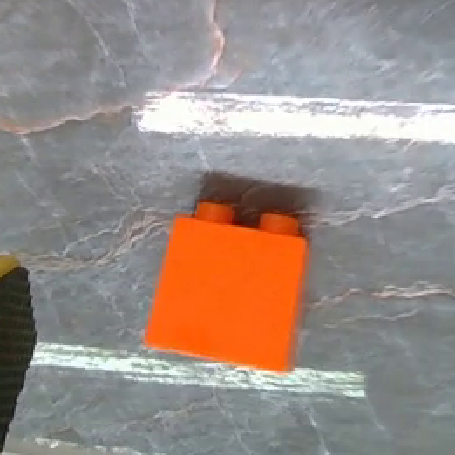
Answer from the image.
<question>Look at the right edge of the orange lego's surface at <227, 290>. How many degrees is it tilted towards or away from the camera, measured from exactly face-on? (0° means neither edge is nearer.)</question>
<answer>towards by 8°</answer>
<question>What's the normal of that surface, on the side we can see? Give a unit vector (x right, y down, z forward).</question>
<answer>[-0.14, -0.20, -0.97]</answer>
